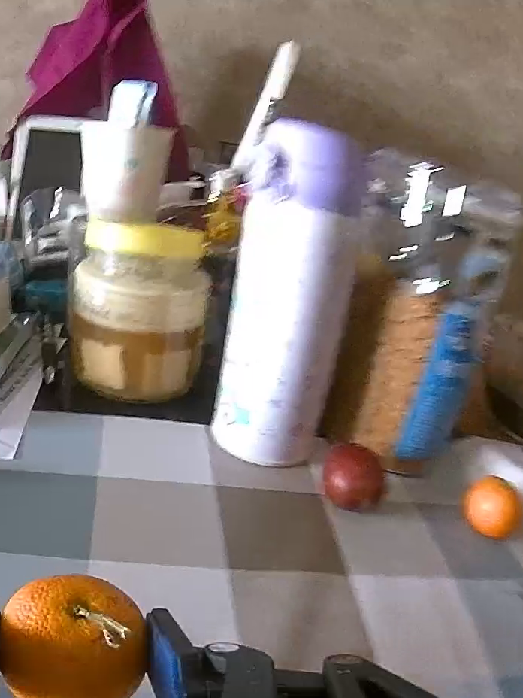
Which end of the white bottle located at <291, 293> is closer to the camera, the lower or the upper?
upper

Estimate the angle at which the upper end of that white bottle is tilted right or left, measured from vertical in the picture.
8° right

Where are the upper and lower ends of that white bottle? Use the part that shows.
<310, 122> and <260, 464>

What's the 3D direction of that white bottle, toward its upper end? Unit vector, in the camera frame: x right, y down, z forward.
(0.16, -0.92, -0.35)

